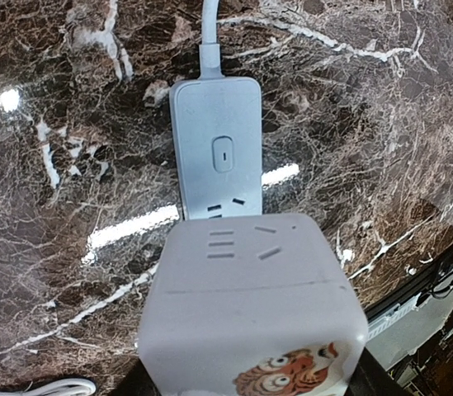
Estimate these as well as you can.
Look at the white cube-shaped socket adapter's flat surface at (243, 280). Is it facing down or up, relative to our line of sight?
Up.

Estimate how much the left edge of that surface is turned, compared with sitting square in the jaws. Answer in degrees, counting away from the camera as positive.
1

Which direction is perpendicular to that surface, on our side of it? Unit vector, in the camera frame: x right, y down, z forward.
x=-0.08, y=-0.91, z=-0.41

